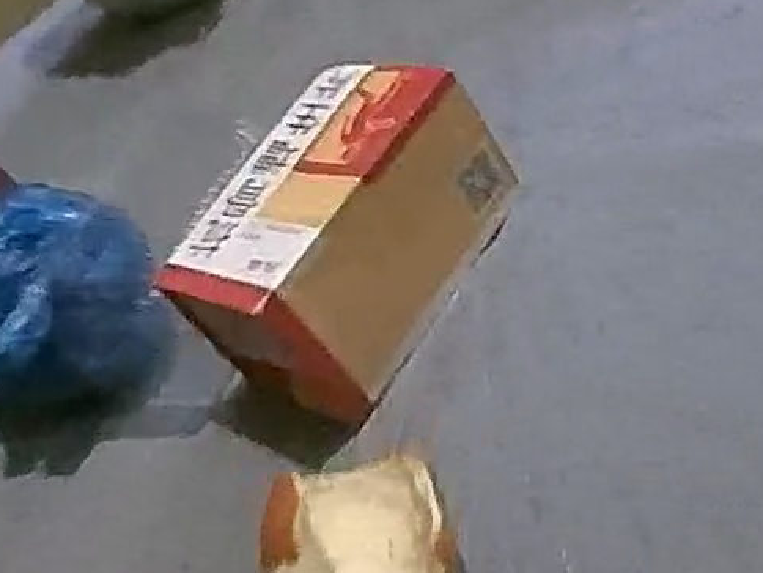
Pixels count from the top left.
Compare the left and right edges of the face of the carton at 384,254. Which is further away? right
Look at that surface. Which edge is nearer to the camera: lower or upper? upper
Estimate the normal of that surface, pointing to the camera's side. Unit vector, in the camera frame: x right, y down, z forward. [0.69, 0.17, -0.70]
